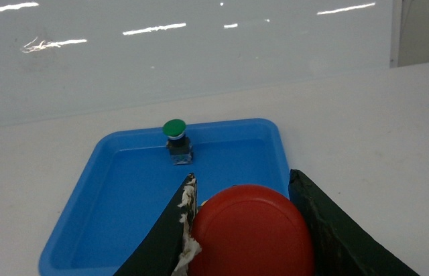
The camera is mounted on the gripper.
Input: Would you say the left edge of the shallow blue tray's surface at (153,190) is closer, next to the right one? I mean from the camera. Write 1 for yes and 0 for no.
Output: 0
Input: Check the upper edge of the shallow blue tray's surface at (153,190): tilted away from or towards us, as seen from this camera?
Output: Away.
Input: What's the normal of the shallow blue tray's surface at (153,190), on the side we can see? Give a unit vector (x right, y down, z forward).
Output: [-0.13, -0.73, -0.67]
